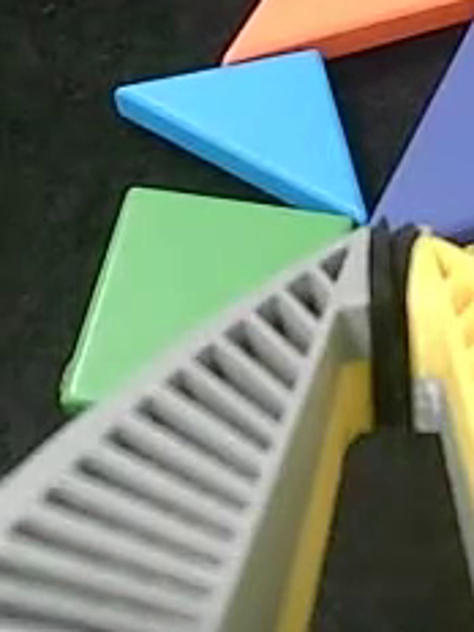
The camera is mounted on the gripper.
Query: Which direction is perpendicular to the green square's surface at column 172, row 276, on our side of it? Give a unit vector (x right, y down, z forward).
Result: x=-0.07, y=-0.41, z=-0.91
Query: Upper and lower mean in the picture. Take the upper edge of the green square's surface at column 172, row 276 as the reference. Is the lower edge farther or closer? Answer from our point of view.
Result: Closer
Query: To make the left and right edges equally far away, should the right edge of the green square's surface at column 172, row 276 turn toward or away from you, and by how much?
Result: Turn it away from me by 7°
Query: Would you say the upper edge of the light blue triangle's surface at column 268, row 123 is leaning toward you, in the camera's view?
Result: No
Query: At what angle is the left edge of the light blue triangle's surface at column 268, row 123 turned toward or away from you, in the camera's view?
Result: Away from me by 4°
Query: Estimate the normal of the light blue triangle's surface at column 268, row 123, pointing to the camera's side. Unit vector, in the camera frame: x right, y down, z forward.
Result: x=-0.09, y=-0.39, z=-0.92
